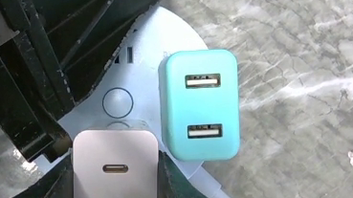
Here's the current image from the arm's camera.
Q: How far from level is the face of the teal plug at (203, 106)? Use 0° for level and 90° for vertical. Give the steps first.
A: Normal (right, down, forward): x=0.07, y=-0.02, z=-1.00
Up: x=0.09, y=0.01, z=-1.00
Result: 3°
